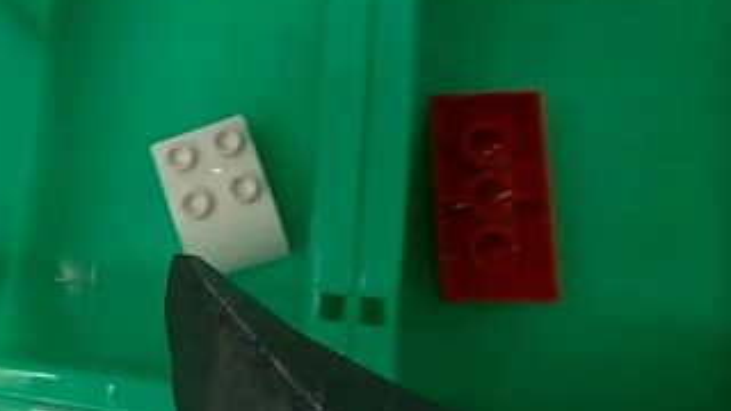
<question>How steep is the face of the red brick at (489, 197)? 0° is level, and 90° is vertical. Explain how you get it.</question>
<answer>Normal (right, down, forward): (0.06, -0.14, -0.99)
Up: (0.10, -0.08, -0.99)
Result: 4 degrees</answer>
